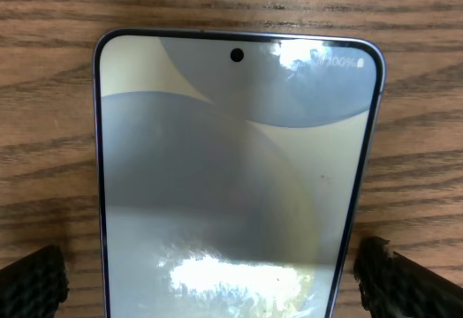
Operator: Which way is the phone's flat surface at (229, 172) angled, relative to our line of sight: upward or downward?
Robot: down
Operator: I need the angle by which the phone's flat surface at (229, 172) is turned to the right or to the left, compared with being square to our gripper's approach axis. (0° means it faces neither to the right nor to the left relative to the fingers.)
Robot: 1 degree left
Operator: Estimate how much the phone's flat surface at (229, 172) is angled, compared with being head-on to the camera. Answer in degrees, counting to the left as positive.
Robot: -4
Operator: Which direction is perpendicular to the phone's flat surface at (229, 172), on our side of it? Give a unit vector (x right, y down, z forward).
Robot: x=0.08, y=0.28, z=-0.96
